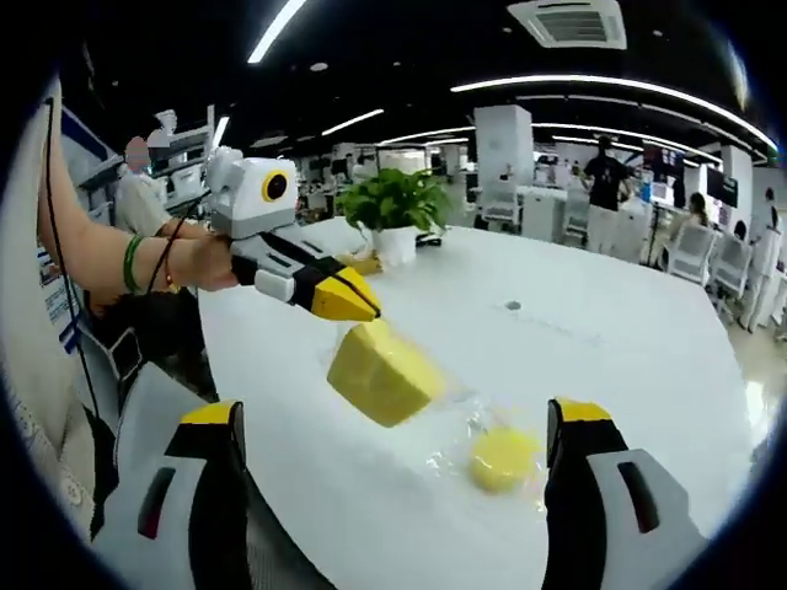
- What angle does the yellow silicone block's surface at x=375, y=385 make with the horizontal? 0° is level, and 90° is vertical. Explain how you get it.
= Normal (right, down, forward): x=-0.39, y=0.20, z=-0.90
Up: x=-0.11, y=-0.88, z=-0.46
Result: 74°.
